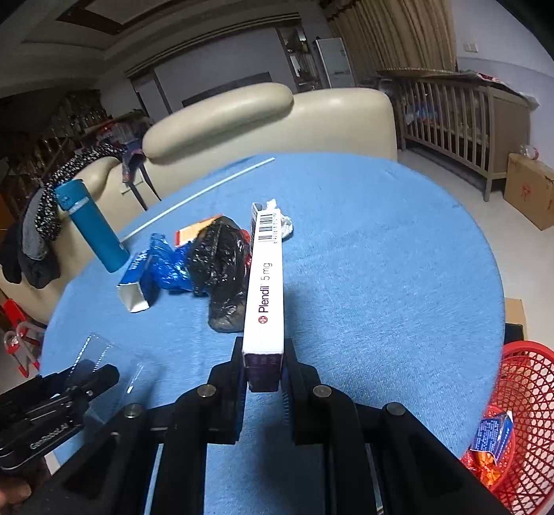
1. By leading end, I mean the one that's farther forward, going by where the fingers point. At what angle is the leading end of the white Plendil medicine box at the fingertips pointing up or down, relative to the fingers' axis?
31° up
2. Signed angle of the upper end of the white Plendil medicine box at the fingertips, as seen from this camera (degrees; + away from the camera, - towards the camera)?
47
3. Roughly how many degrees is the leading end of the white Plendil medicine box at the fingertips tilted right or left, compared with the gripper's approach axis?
3° right
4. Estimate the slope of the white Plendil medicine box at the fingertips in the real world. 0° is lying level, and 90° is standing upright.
2°
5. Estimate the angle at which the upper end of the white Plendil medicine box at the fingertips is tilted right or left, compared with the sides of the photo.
2° right
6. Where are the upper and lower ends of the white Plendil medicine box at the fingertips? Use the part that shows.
(269,204) and (261,392)
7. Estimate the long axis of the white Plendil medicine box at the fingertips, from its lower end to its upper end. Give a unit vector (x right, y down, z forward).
[0.00, -0.66, 0.75]
